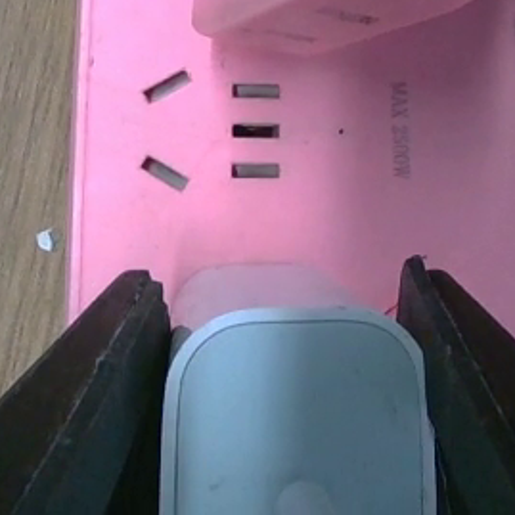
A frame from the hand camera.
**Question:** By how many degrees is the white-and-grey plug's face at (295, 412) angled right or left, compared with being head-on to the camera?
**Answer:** 9 degrees right

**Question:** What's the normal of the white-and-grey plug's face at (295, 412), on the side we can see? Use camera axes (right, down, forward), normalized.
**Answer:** x=0.11, y=0.00, z=-0.99

